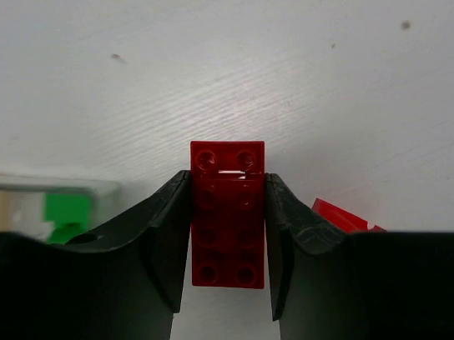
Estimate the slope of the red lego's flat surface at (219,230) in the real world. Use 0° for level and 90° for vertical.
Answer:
6°
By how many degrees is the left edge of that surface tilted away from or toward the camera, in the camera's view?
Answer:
8° away
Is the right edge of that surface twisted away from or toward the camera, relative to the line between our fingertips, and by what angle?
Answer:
3° toward
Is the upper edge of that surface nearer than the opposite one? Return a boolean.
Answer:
true
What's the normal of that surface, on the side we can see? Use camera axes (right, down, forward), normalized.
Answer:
[-0.11, 0.14, -0.98]
